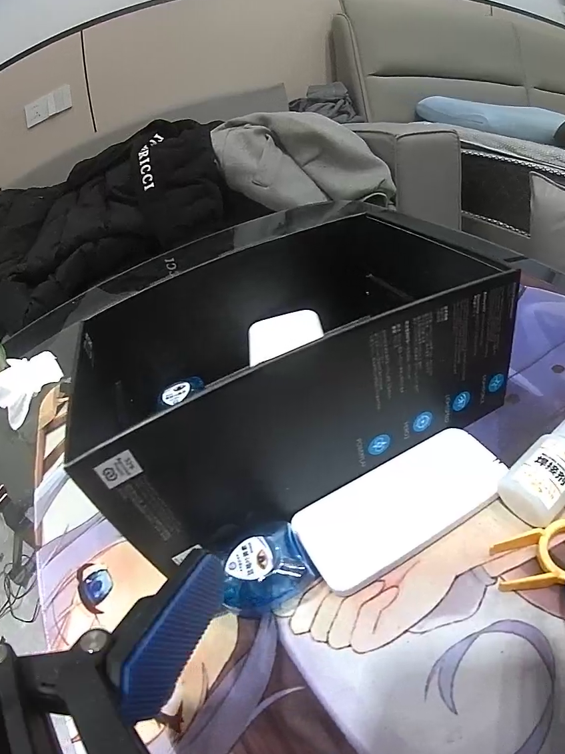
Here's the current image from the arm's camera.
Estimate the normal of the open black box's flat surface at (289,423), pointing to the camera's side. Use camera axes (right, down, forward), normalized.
(0.37, 0.47, -0.80)
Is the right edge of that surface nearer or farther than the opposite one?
Farther.
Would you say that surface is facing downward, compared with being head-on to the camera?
Yep.
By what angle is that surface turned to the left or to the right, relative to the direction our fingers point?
To the right by 37°.
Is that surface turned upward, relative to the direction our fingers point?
Nope.
